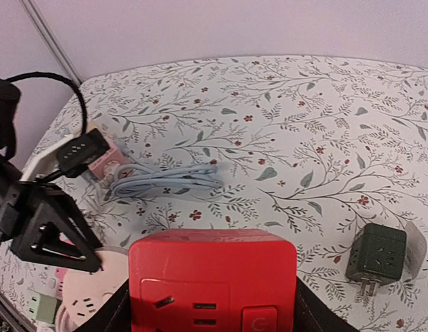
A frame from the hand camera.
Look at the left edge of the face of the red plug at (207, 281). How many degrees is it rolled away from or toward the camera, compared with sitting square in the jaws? away by 2°
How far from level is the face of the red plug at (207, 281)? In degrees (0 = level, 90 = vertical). 28°
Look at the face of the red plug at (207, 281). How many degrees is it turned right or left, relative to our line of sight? left by 3°
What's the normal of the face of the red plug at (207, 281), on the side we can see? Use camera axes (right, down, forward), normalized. [-0.03, -0.17, -0.98]
